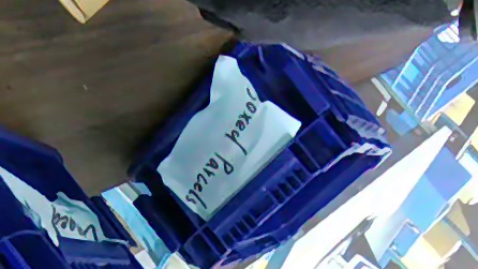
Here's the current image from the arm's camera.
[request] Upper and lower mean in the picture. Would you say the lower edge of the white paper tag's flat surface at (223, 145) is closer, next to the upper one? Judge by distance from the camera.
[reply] no
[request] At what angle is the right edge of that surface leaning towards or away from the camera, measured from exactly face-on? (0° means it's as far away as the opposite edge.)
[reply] towards by 19 degrees
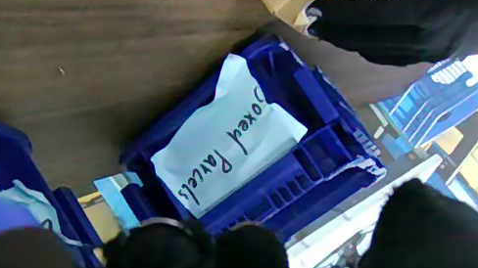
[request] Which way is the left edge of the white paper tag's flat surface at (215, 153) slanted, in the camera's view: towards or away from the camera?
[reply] away
